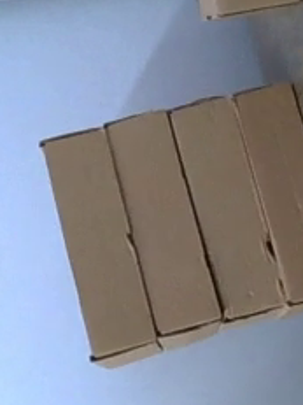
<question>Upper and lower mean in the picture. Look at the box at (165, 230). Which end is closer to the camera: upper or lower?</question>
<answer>Lower.</answer>
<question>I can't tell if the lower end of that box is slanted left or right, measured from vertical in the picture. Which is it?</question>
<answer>Right.</answer>
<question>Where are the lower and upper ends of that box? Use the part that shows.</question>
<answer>(195, 341) and (134, 116)</answer>
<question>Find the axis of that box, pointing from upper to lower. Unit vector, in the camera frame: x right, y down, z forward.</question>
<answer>[0.24, 0.93, -0.28]</answer>
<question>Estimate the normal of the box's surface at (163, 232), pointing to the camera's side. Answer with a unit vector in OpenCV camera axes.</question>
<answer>[-0.12, -0.26, -0.96]</answer>
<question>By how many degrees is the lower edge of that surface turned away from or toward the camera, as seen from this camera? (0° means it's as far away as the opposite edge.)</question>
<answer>13 degrees toward.</answer>
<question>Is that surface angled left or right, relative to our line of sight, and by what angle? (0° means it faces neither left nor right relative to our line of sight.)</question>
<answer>6 degrees left.</answer>
